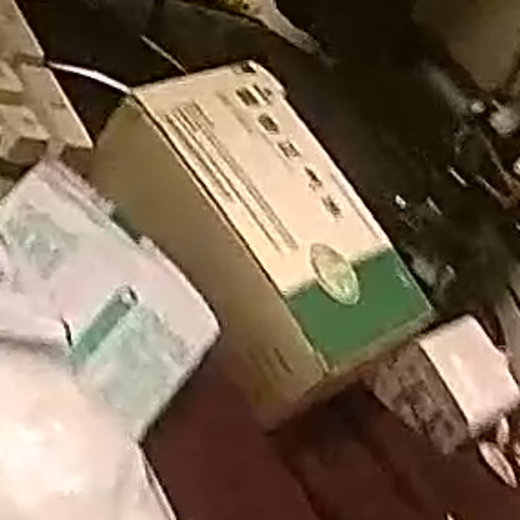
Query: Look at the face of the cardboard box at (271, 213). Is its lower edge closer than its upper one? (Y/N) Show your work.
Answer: Normal (right, down, forward): [0.54, -0.55, -0.63]
Result: Y
